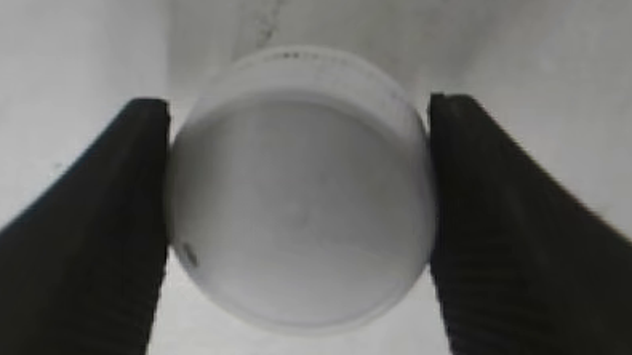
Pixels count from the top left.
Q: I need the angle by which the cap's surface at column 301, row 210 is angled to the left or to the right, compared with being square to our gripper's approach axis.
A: Left by 6 deg
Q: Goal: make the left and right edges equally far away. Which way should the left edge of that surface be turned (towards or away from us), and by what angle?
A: Turn it towards us by 5 deg
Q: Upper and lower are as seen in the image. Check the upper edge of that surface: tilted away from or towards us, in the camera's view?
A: Towards
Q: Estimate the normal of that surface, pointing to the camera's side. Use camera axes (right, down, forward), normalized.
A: [-0.07, 0.35, -0.93]
